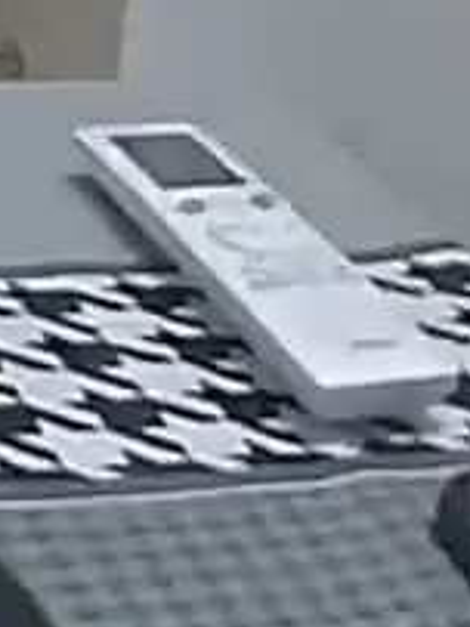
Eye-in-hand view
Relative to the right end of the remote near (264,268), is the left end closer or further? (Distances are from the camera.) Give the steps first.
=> Ends: left (98,116); right (425,423)
Axis, right to left (right, down, forward): (-0.47, -0.44, 0.76)
Result: Further.
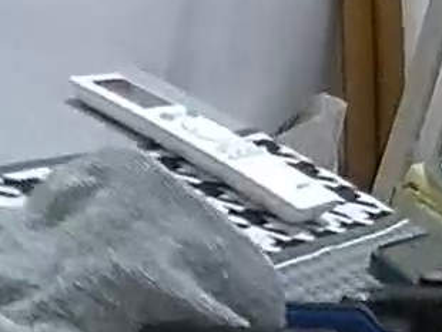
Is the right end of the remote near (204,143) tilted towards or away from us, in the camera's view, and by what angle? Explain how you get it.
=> Ends: right (329,220); left (75,72)
Axis, left to right (right, down, forward): (0.74, 0.42, -0.52)
Result: Towards by 34°.
